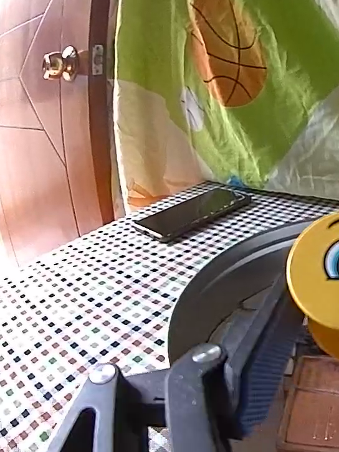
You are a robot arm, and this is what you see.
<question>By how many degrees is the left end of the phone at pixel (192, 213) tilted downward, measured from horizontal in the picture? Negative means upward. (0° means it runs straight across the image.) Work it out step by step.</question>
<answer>Ends: left (138, 237); right (248, 190)
Result: 23</answer>
